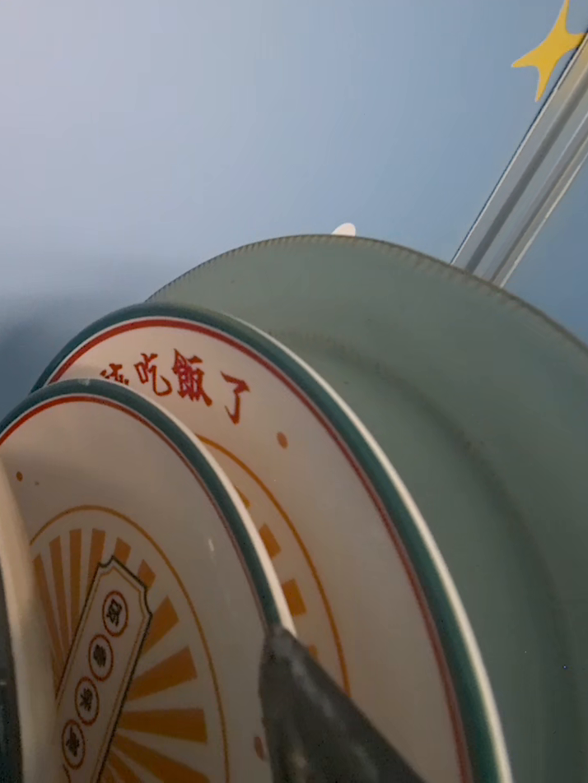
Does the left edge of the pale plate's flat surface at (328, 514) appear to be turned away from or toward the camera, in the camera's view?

away

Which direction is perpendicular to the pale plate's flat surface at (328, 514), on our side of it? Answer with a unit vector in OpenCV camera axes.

x=-0.59, y=-0.12, z=-0.80

